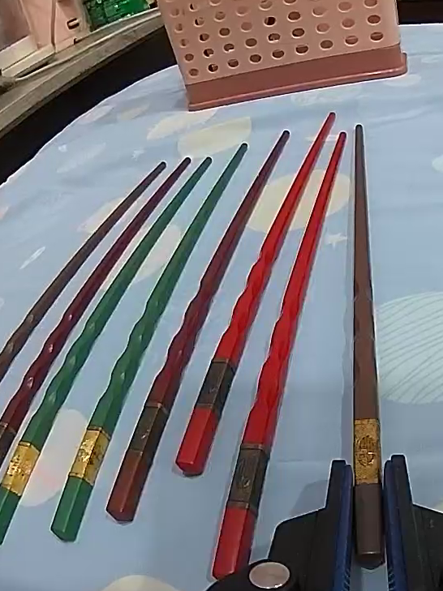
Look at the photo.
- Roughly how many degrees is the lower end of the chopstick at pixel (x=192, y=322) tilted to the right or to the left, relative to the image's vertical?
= 24° left
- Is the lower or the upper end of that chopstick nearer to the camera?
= lower
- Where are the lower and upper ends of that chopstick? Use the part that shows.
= (x=118, y=520) and (x=287, y=131)
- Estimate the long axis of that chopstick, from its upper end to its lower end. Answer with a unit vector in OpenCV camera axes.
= [-0.29, 0.68, -0.68]
